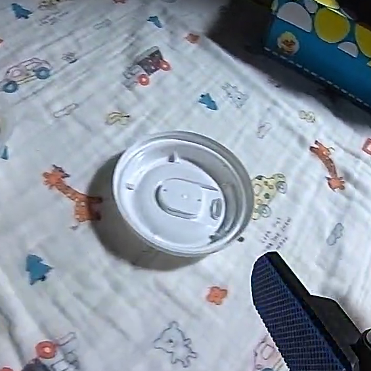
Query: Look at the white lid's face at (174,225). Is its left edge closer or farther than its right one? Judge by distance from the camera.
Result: closer
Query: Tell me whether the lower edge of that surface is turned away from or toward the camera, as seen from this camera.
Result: toward
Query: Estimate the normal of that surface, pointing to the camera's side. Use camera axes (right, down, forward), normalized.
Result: x=0.22, y=-0.54, z=-0.81
